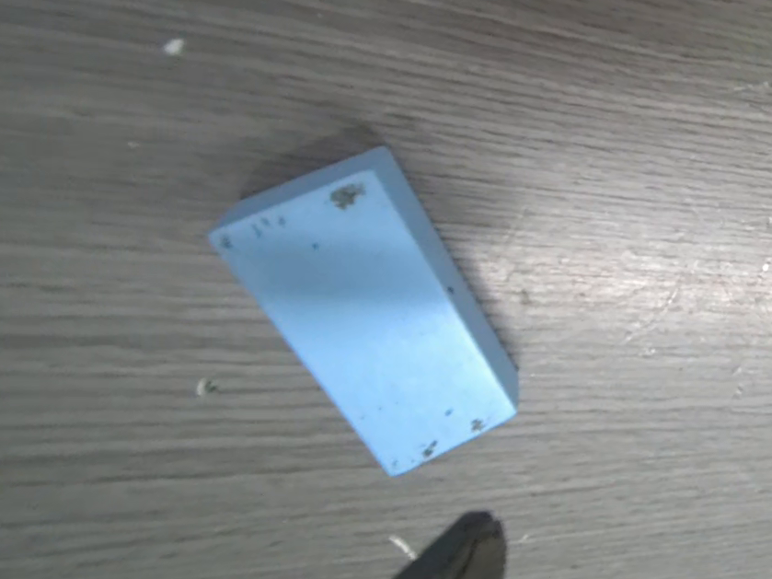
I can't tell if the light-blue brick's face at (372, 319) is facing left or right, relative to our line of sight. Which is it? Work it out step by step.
Normal (right, down, forward): (-0.13, 0.46, -0.88)
Result: left
